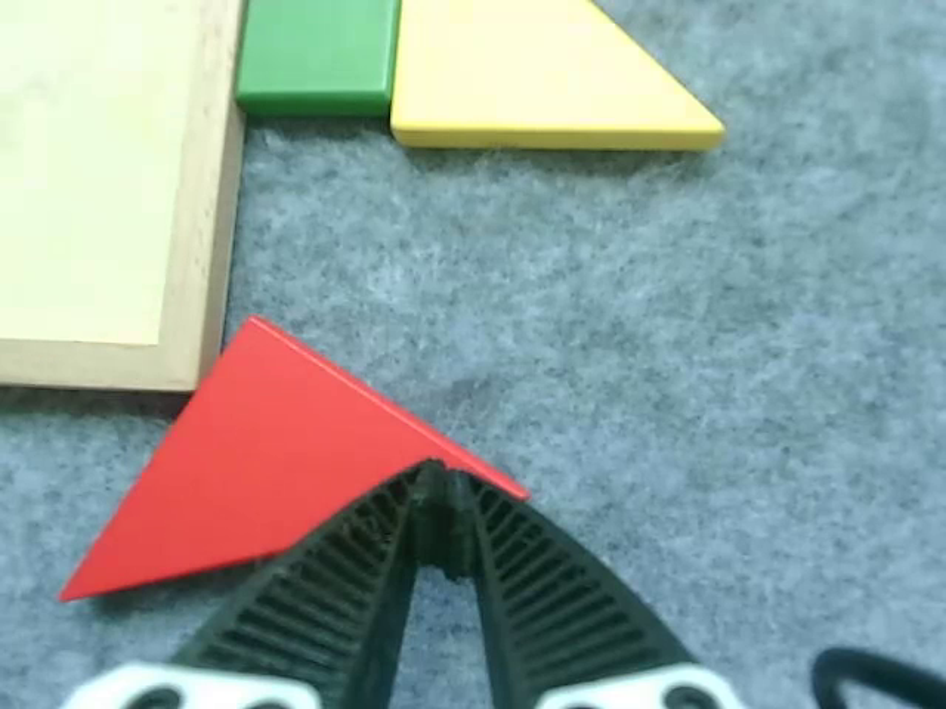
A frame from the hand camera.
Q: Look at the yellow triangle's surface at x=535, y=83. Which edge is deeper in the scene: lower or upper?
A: The upper edge.
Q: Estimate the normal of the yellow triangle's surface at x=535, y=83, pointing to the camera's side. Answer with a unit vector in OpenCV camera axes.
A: (-0.12, -0.16, -0.98)
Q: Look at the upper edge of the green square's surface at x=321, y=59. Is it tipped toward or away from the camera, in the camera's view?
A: Away from the camera.
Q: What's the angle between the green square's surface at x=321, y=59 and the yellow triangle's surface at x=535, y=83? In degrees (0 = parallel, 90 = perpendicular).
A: 1 degree.
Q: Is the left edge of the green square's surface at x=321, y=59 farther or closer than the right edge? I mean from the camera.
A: Farther.
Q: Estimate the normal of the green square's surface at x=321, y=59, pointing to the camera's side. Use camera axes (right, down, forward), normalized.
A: (-0.13, -0.15, -0.98)
